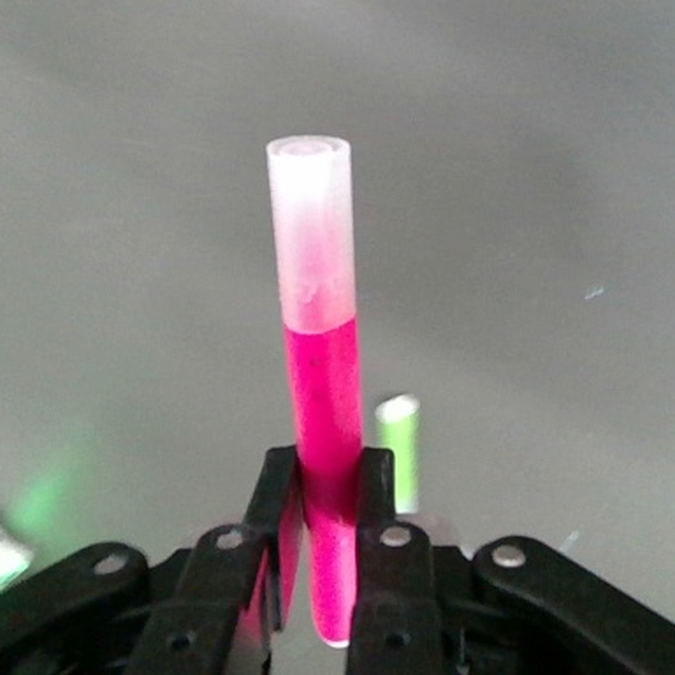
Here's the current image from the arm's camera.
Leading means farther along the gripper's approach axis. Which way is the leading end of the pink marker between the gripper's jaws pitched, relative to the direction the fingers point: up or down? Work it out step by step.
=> Ends: lower 336,645; upper 311,137
Axis, upper to lower (right, down, forward): x=0.04, y=0.89, z=0.45
Fingers: x=0.06, y=-0.20, z=0.98
Result: down
